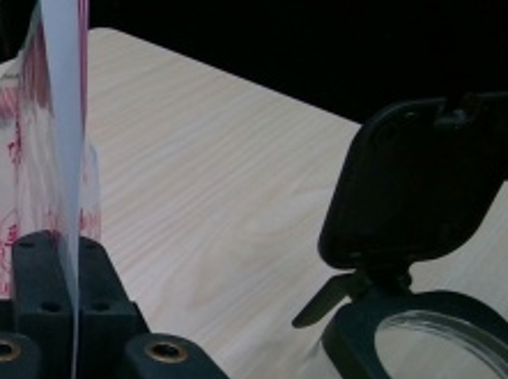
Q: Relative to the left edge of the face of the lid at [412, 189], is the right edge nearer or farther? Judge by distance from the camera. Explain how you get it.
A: Normal (right, down, forward): [0.47, 0.45, -0.76]
Result: farther
